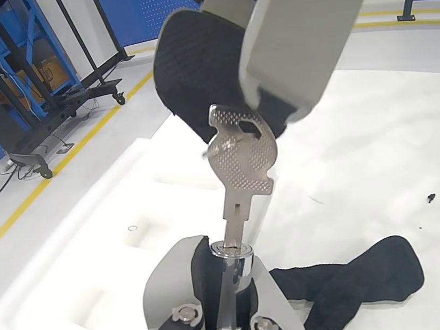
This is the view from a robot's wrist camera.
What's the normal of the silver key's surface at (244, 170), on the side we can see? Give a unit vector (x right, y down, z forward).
(0.02, 0.11, -0.99)
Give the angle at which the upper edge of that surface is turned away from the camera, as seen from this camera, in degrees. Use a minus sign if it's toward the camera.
-8
